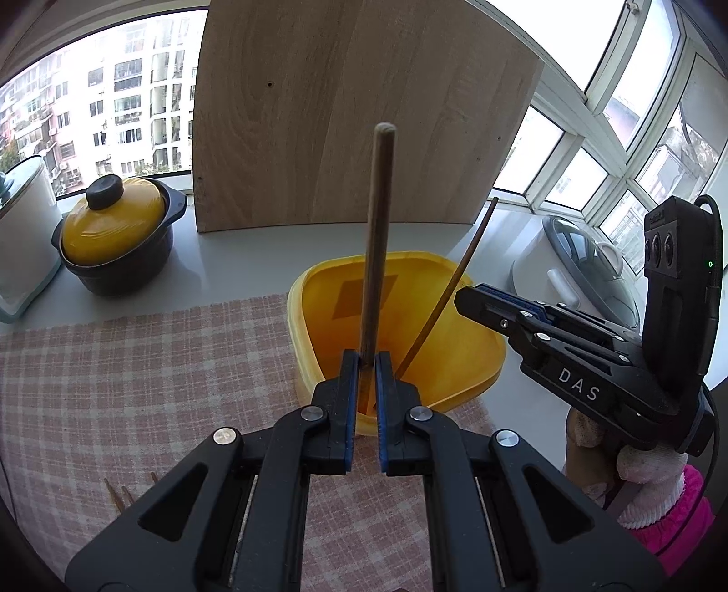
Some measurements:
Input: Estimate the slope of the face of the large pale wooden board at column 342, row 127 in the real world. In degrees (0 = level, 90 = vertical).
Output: 83°
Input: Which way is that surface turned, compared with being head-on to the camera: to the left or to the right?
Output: To the right
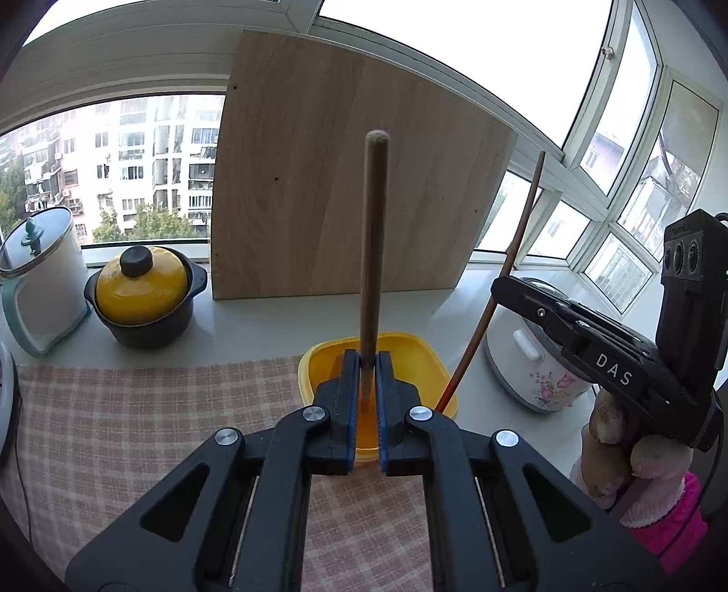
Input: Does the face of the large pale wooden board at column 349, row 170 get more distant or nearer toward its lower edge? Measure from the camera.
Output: More distant
